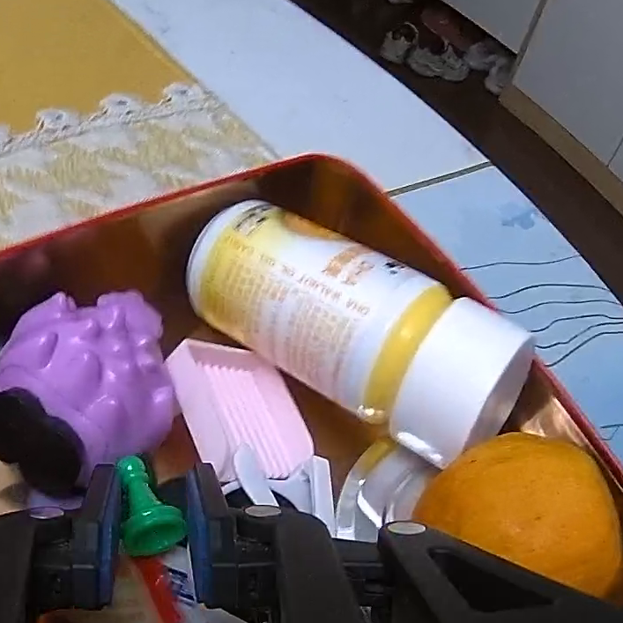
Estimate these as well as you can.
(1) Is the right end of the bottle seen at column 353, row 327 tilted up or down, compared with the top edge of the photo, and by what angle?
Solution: 30° down
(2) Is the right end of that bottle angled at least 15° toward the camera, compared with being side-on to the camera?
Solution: Yes
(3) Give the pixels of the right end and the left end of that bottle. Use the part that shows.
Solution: column 506, row 419 and column 197, row 238
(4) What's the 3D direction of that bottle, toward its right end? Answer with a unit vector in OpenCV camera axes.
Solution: (0.77, 0.44, -0.46)
